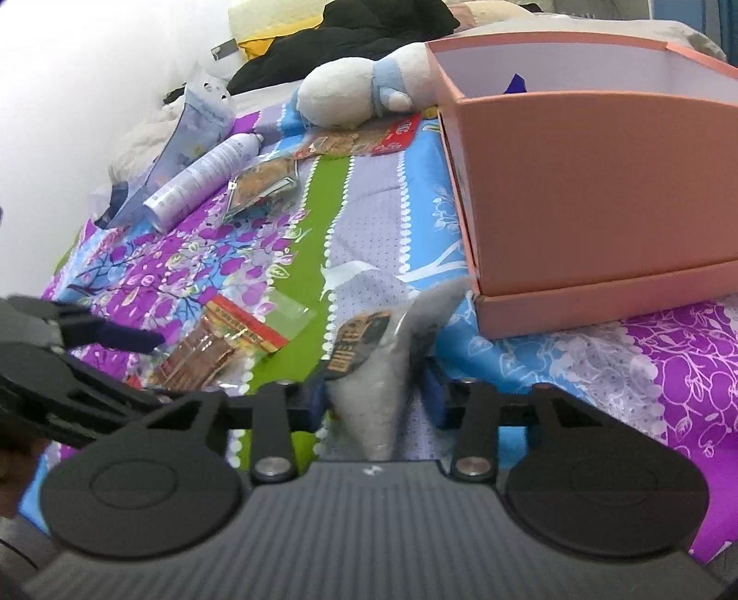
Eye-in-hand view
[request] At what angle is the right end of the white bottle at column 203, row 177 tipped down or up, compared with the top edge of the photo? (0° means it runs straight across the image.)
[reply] Up by 40°
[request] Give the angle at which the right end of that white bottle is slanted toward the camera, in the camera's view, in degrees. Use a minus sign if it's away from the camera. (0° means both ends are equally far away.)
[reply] -27
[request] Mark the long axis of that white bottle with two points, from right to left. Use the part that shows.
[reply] column 259, row 134 and column 151, row 224
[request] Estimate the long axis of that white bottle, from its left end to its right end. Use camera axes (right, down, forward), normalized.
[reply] [0.46, -0.74, 0.49]
